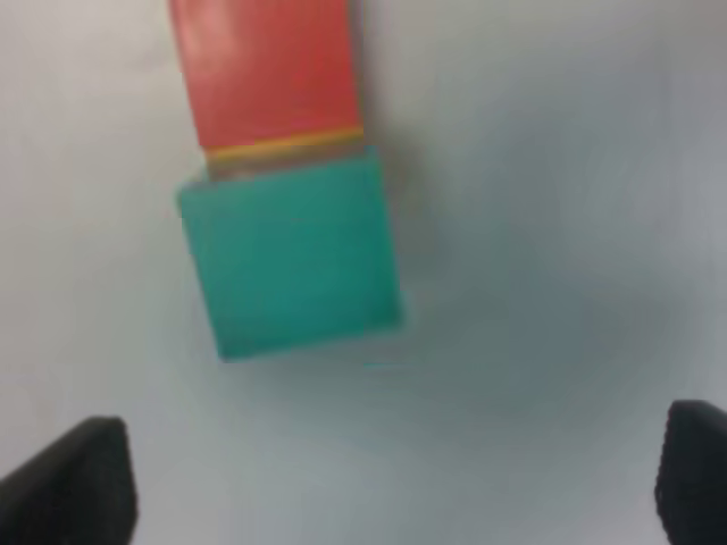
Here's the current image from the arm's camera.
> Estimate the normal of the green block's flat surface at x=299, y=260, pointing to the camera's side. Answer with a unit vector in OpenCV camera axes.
[0.09, 0.25, -0.96]
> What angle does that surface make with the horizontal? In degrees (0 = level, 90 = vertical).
3°
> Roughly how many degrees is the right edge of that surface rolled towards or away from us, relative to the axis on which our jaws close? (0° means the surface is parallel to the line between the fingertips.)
3° away
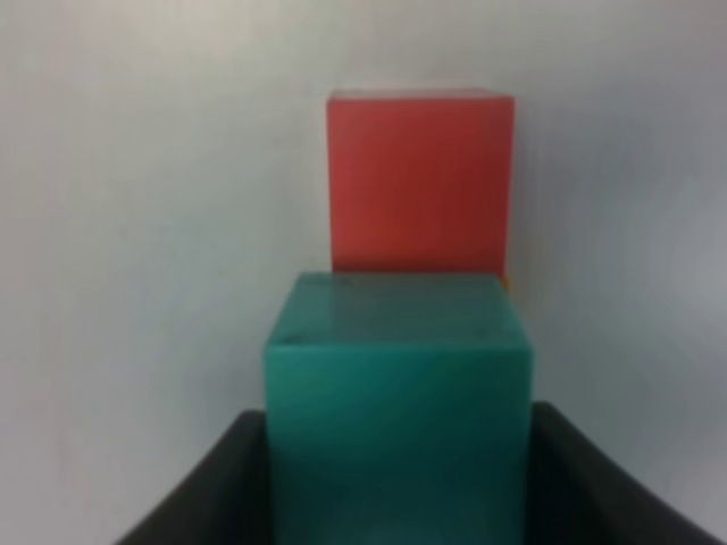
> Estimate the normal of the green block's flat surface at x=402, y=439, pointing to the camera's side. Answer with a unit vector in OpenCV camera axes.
[0.01, 0.17, -0.99]
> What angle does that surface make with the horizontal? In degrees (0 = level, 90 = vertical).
8°
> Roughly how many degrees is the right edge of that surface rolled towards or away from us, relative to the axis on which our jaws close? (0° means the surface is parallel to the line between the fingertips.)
1° towards
